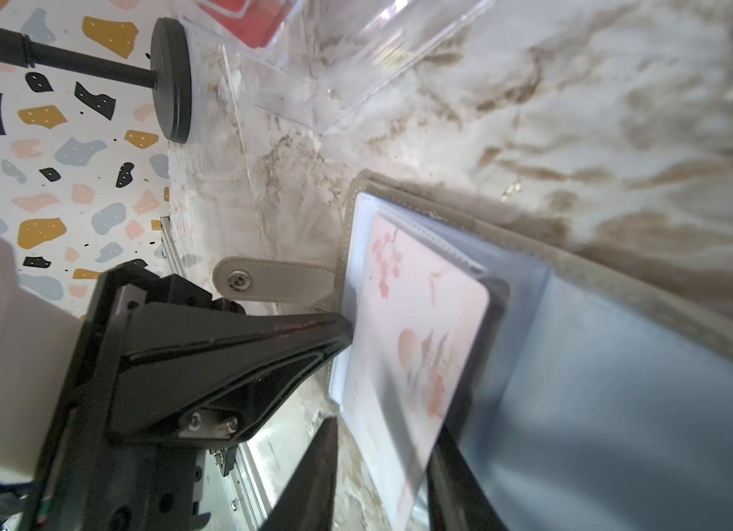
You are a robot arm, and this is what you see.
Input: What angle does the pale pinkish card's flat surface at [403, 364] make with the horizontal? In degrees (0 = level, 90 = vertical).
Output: 12°
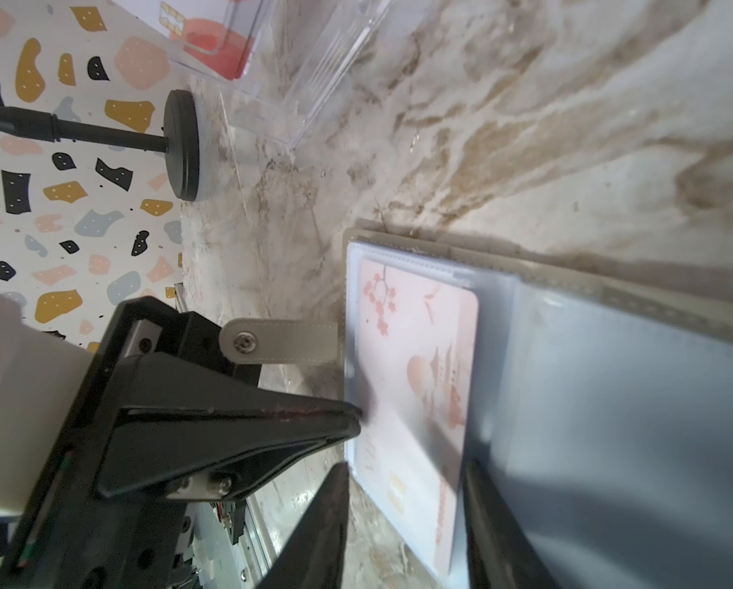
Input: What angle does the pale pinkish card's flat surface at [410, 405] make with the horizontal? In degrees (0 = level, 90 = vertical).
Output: 3°
